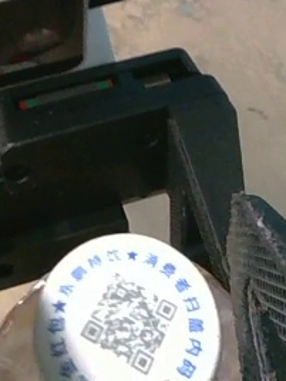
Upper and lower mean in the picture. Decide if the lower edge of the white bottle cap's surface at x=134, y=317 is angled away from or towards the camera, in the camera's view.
Towards.
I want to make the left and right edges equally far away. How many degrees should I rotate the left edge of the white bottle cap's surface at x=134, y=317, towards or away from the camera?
Turn it 1 deg away from the camera.
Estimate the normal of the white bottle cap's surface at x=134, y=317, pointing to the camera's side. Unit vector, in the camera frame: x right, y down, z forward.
[0.03, -0.50, -0.87]
